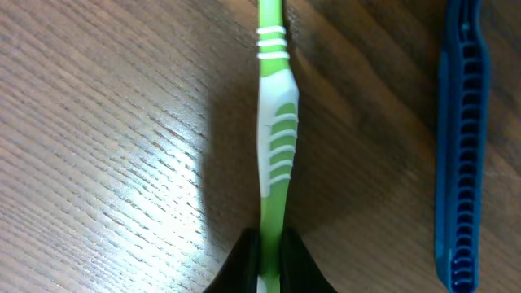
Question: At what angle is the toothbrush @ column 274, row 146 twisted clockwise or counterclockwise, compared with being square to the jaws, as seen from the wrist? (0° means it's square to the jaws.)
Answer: 0 degrees

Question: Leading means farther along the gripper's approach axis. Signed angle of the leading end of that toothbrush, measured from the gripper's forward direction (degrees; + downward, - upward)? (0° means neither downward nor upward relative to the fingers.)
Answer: -73

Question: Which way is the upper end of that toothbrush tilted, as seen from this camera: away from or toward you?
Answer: toward me

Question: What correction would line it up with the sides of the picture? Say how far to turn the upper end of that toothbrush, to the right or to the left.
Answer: turn it 1 degree to the left

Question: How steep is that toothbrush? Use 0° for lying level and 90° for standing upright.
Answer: 6 degrees

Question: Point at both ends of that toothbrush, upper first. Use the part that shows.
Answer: column 277, row 0 and column 271, row 292

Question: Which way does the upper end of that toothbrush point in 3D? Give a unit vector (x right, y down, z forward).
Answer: [0.01, -0.99, -0.16]

